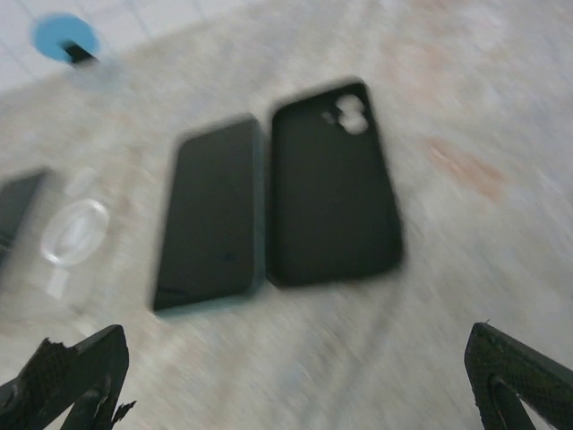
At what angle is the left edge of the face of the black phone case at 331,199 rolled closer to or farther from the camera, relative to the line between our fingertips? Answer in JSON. {"direction": "farther", "degrees": 17}
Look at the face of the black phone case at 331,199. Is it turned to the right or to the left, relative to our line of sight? left
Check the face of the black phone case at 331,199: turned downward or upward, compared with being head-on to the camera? up
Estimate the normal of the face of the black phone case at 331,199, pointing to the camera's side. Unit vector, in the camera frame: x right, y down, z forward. x=-0.31, y=-0.54, z=-0.78
